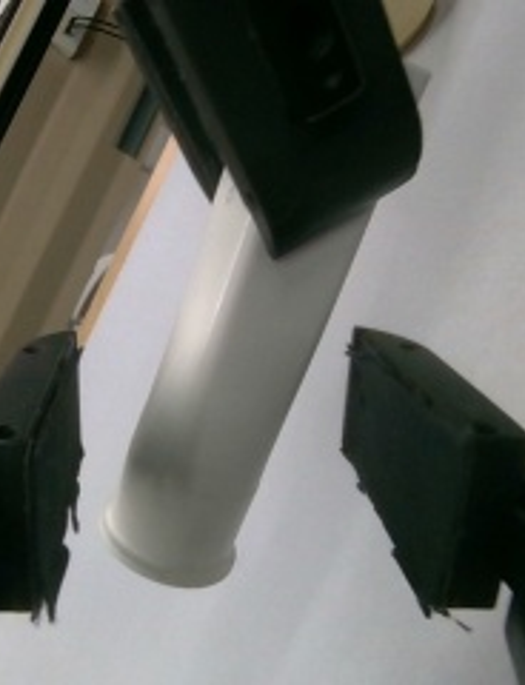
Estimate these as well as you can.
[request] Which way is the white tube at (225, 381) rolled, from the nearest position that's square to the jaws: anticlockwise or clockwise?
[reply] clockwise
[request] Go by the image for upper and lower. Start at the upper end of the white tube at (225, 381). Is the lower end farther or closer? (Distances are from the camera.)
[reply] farther
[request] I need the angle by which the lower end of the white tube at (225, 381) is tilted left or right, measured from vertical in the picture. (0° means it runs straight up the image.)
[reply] left by 21°
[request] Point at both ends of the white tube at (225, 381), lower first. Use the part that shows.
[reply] (151, 577) and (299, 186)
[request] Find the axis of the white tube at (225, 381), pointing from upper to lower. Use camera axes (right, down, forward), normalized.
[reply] [-0.35, 0.92, 0.20]
